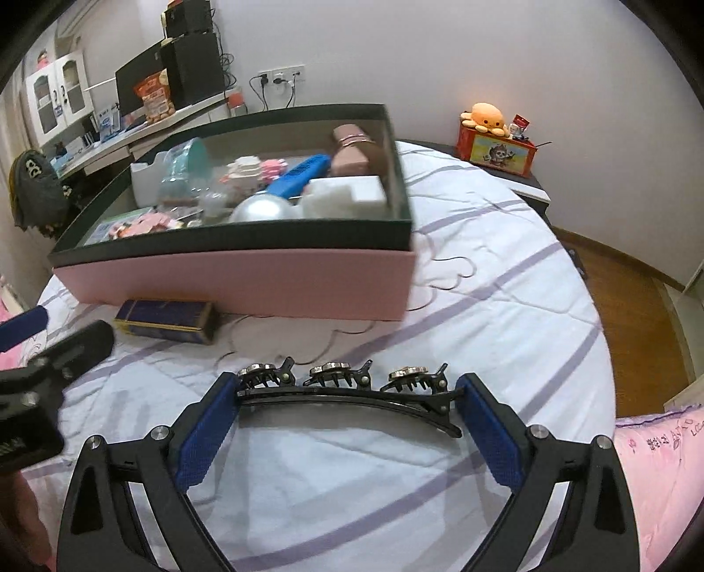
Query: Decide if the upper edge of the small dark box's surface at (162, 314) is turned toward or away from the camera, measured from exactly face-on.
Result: Away.
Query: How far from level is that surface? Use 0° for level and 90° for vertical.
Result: 1 deg.
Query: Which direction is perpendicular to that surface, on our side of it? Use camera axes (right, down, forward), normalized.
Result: [-0.02, -0.64, -0.77]
